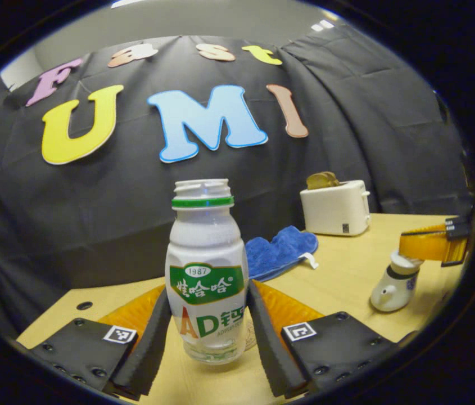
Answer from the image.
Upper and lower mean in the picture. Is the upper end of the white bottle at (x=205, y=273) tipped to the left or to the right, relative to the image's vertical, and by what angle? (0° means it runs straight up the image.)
Left by 2°
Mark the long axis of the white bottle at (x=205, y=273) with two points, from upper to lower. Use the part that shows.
(x=202, y=179) and (x=209, y=364)
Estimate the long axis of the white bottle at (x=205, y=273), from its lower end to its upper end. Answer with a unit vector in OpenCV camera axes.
(-0.03, -1.00, 0.04)
